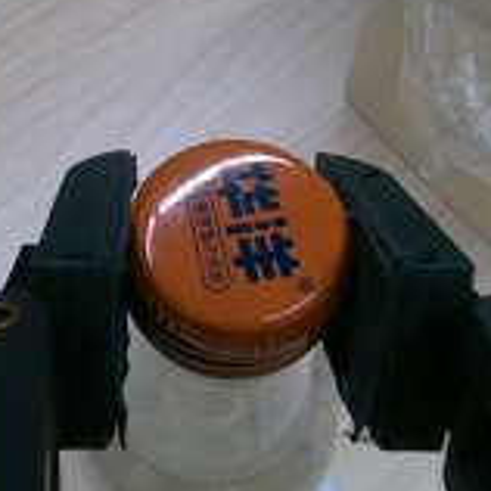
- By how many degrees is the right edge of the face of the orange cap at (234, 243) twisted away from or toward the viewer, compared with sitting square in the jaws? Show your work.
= Normal (right, down, forward): [0.09, -0.47, -0.88]
Line between the fingertips: [0.99, -0.01, 0.11]
Result: 0 deg
